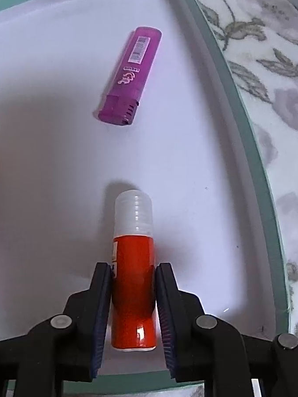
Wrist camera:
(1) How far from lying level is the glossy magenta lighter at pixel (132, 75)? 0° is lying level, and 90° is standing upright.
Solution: 1 deg.
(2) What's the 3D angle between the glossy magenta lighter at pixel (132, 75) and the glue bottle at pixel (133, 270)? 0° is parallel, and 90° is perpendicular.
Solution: 21 deg.
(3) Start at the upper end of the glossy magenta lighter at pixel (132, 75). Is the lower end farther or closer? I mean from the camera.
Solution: Closer.
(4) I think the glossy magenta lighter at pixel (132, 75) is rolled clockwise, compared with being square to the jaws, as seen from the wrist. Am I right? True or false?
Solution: True.
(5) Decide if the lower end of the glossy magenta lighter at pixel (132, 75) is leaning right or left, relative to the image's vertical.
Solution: Left.
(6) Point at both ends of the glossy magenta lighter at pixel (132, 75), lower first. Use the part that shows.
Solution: (114, 125) and (150, 27)
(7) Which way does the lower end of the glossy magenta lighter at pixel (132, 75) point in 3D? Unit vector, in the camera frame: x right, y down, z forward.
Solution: (-0.27, 0.94, -0.19)
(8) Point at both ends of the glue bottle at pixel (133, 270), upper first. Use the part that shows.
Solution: (131, 189) and (135, 351)
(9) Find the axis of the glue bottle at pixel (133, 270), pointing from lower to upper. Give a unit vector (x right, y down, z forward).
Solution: (-0.05, -0.93, 0.36)
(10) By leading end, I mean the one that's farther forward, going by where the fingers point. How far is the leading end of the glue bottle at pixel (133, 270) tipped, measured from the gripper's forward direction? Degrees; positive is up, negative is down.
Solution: 54
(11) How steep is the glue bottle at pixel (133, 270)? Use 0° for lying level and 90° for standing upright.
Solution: 8 deg.
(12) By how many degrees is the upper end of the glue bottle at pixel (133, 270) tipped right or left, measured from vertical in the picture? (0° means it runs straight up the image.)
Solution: Left by 2 deg.
